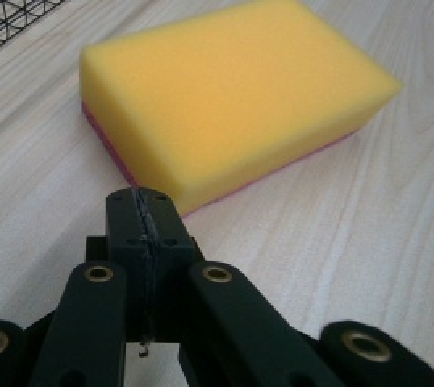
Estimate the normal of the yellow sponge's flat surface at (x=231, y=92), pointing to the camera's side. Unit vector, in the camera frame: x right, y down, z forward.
[0.34, -0.46, -0.82]

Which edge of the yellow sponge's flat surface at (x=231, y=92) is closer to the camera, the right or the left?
left

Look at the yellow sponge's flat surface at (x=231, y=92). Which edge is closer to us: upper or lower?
lower

